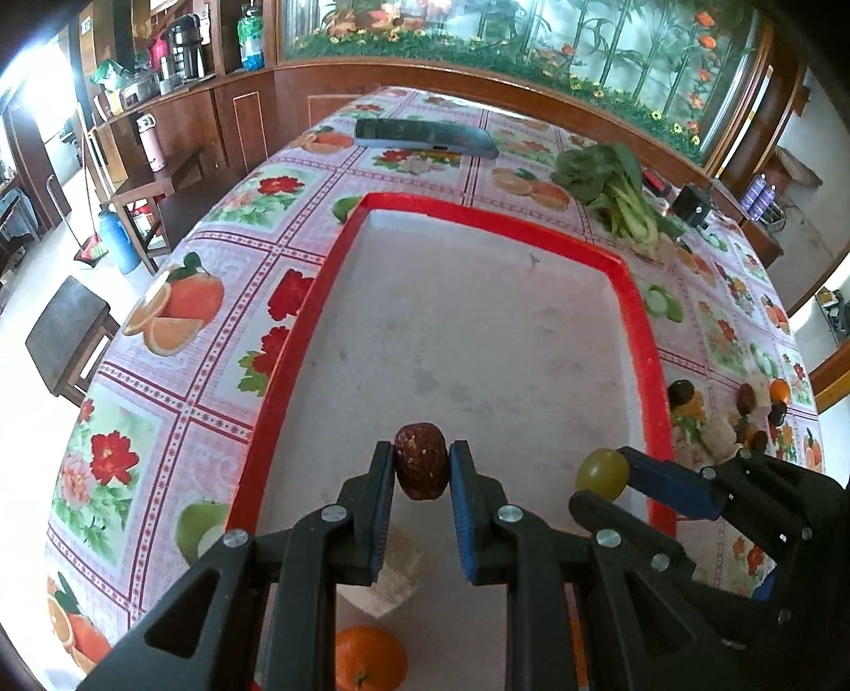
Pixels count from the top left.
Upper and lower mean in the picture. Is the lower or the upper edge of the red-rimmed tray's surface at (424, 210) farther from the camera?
The upper edge.
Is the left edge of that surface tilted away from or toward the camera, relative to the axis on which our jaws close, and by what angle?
Toward the camera by 5°.
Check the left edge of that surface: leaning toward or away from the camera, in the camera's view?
Toward the camera.
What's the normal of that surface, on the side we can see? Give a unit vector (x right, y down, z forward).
(0.11, -0.50, -0.86)
